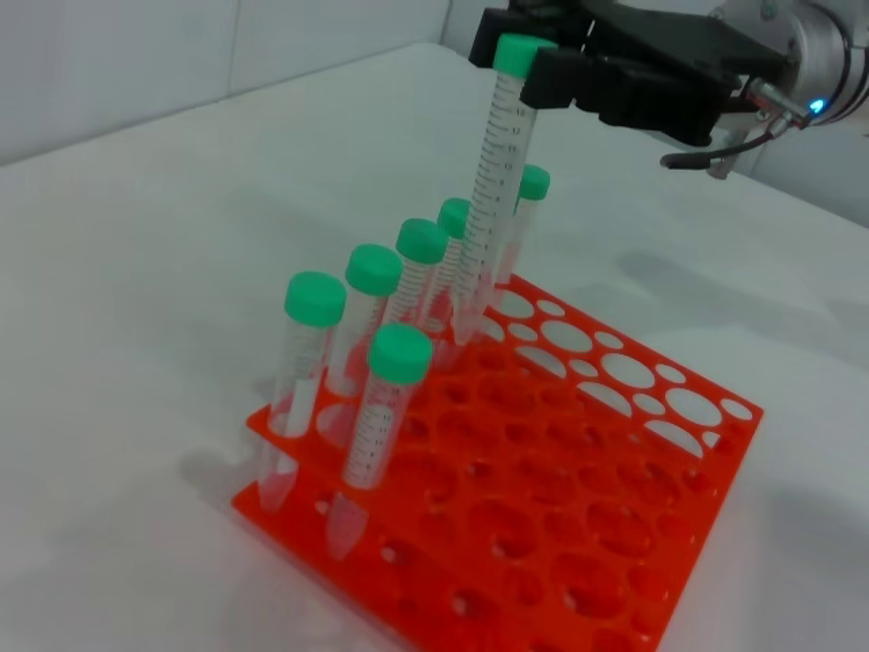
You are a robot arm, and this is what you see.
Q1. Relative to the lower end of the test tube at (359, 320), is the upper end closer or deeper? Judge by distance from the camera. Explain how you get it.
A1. Ends: upper (381, 246); lower (338, 394)
Axis, lower to upper (right, down, forward): (0.28, -0.77, -0.58)
Result: Closer.

